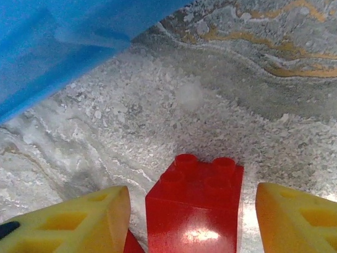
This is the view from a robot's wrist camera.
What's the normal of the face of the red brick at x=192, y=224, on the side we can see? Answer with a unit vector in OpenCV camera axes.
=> [-0.35, 0.26, -0.90]
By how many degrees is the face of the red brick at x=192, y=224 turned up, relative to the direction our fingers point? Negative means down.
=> 15
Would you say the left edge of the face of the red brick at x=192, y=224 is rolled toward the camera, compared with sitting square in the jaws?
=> no
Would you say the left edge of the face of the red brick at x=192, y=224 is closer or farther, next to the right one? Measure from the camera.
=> farther
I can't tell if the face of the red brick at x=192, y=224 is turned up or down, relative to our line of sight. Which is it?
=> down
